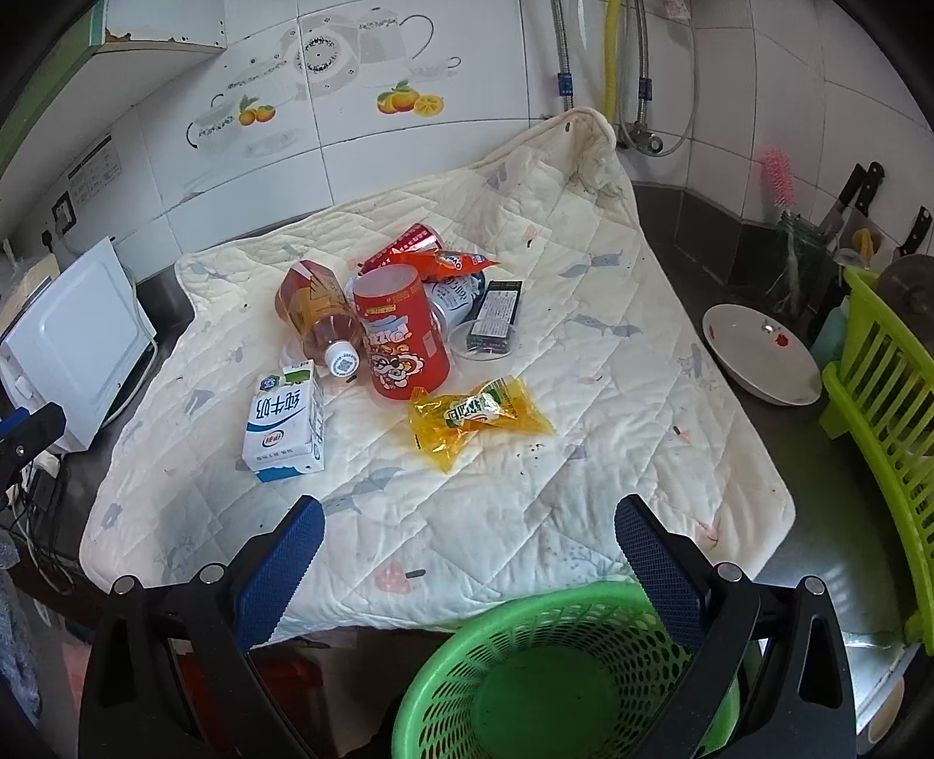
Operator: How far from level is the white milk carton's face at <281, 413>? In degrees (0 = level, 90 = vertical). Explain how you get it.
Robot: Normal (right, down, forward): [-0.10, -0.71, -0.70]
Up: [-0.09, -0.71, -0.70]
Result: 1°
